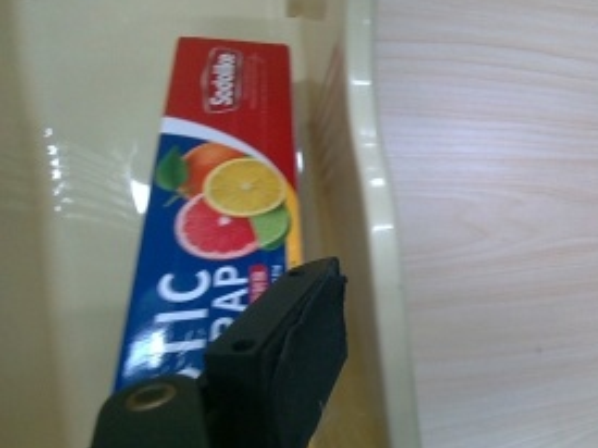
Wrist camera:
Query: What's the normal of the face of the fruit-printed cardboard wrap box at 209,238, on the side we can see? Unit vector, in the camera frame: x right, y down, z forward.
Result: (-0.03, -0.38, -0.92)
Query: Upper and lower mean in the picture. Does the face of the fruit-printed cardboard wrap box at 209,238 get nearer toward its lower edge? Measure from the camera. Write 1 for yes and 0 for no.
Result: 1
